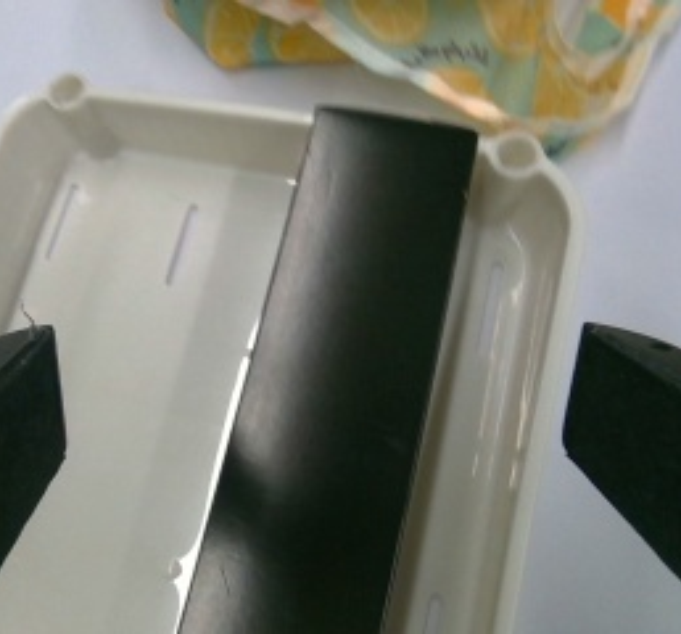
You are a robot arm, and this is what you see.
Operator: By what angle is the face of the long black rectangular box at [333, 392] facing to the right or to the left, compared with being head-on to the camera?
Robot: 2° to the left
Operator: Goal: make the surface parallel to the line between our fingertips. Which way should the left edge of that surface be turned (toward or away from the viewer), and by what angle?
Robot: Turn it 10° toward the viewer
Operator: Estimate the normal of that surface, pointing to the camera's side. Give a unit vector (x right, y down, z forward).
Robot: [-0.02, -0.24, -0.97]
